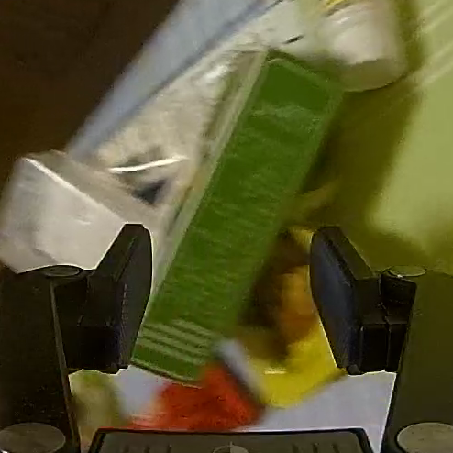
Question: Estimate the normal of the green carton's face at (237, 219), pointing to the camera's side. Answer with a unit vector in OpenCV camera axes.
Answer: (0.13, 0.26, -0.96)

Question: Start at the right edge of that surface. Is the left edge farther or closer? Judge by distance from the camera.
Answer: Closer.

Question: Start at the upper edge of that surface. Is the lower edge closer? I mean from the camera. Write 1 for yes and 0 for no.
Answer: 0

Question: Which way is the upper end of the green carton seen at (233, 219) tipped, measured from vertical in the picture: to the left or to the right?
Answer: Right.

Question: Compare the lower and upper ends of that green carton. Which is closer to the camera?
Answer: Upper.

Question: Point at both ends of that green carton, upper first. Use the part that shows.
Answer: (298, 60) and (166, 377)

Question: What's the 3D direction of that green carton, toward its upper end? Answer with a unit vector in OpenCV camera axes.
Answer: (0.37, -0.91, -0.19)

